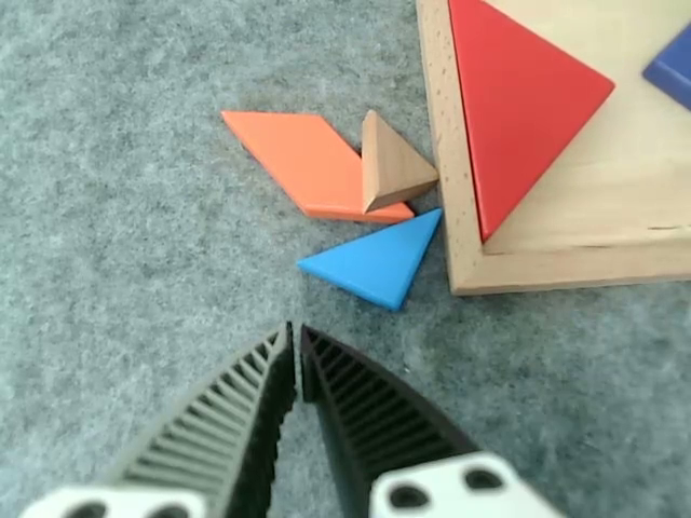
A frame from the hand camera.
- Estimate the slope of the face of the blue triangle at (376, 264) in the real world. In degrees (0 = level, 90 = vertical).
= 2 degrees
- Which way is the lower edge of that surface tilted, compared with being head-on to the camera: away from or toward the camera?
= Toward the camera
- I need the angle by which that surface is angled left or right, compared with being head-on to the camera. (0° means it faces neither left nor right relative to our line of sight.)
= 0 degrees
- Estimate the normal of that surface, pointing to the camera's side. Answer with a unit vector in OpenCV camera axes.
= (-0.06, -0.28, -0.96)
